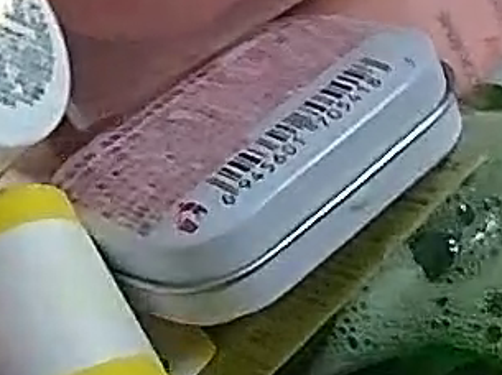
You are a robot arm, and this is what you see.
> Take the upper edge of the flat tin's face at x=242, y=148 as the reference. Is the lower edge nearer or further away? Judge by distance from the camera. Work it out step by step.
Normal (right, down, forward): (-0.20, -0.75, -0.63)
Result: Nearer.
